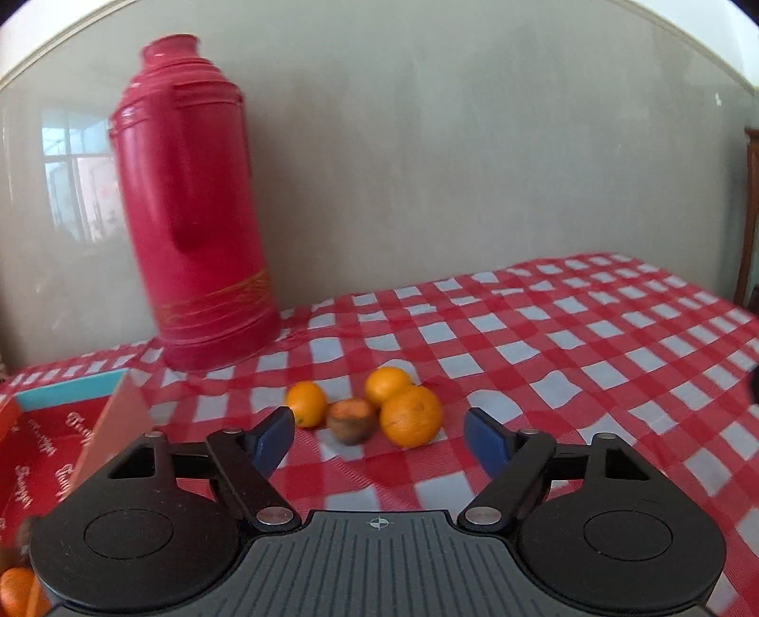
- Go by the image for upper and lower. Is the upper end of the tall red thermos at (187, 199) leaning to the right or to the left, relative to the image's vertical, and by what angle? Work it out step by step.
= Ends: upper (167, 35); lower (232, 362)
Result: left by 11 degrees
